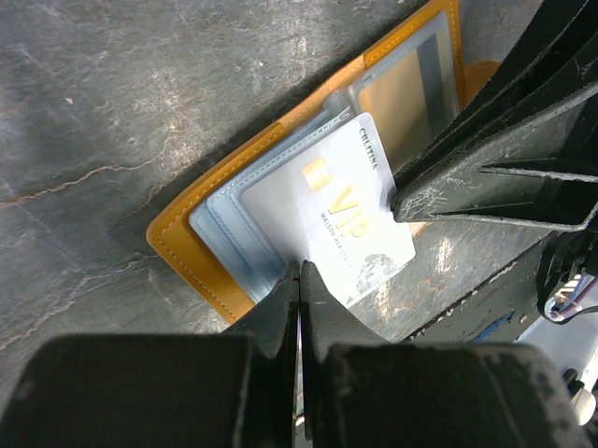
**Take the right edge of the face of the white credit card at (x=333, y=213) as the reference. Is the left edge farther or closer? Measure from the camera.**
closer

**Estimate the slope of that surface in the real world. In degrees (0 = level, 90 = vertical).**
9 degrees

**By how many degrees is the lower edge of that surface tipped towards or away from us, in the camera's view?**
26 degrees away from us

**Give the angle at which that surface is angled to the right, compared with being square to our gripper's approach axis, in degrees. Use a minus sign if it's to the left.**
28

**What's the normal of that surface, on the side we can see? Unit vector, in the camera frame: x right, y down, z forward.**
[0.44, 0.40, -0.81]

